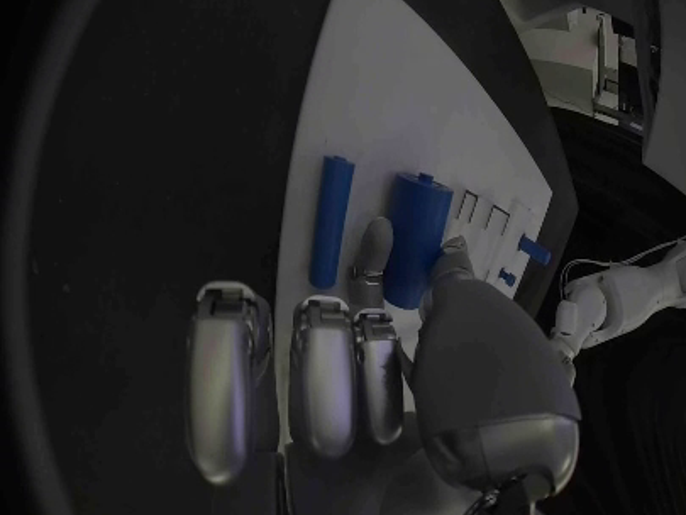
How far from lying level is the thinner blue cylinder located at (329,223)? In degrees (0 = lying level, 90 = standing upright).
1°
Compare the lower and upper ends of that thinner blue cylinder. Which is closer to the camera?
the upper end
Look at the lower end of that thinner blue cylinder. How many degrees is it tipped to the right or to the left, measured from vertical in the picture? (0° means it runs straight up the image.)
to the left by 9°
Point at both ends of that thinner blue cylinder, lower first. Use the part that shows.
(320,290) and (340,157)
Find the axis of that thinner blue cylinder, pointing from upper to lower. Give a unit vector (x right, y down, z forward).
x=-0.18, y=0.92, z=0.35
